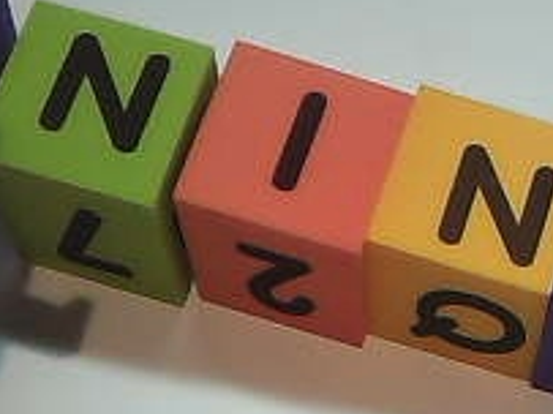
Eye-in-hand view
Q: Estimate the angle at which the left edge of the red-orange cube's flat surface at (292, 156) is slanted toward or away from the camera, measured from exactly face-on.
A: Away by 2°
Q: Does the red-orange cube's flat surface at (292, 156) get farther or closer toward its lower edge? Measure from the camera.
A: Closer
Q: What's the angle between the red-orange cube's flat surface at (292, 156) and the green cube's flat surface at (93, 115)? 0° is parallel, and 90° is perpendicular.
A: 1°
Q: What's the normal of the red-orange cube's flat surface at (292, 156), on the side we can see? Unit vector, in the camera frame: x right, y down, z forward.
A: (-0.05, -0.54, -0.84)
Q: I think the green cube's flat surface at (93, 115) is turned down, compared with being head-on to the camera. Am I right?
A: Nope
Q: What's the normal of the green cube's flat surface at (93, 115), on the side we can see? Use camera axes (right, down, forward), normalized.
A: (-0.06, -0.55, -0.83)
